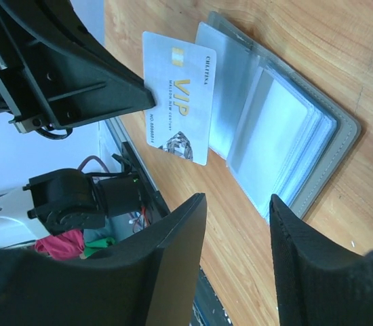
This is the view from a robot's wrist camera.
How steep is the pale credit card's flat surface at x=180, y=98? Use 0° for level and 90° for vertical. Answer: 34°
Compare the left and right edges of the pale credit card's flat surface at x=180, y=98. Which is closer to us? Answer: right
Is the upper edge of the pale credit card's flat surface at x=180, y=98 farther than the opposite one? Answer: no
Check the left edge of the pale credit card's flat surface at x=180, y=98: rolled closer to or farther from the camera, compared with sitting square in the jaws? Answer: farther
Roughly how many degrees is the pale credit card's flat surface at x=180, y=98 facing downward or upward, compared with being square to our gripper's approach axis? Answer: 19° up
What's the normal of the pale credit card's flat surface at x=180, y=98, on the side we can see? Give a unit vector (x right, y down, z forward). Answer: [-0.50, 0.48, -0.72]
